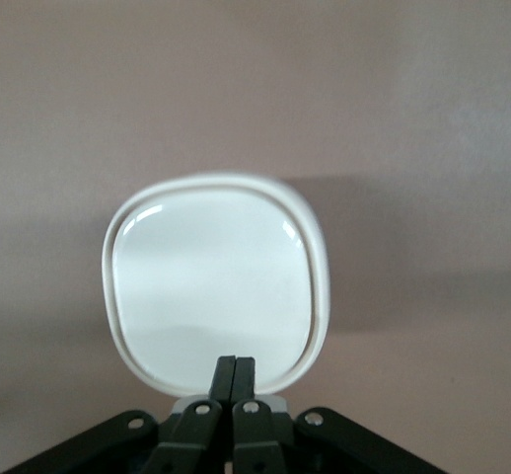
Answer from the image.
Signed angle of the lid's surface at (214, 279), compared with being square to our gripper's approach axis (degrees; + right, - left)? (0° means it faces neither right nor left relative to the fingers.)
-5
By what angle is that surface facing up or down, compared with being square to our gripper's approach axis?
1 deg down
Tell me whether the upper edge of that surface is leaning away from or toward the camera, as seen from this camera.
Toward
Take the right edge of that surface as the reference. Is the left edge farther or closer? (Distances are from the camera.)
Farther
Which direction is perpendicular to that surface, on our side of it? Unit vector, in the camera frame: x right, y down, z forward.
(-0.12, 0.14, -0.98)
